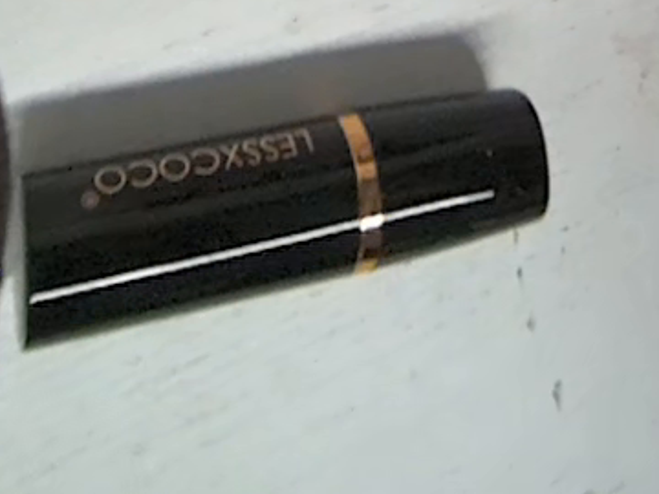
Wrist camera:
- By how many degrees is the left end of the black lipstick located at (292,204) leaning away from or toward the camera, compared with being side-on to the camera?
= 17 degrees toward the camera
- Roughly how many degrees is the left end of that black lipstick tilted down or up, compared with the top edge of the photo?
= 13 degrees down
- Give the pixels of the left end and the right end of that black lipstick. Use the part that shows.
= (22,268) and (544,144)
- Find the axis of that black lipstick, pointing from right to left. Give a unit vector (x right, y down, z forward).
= x=-0.94, y=0.18, z=-0.30
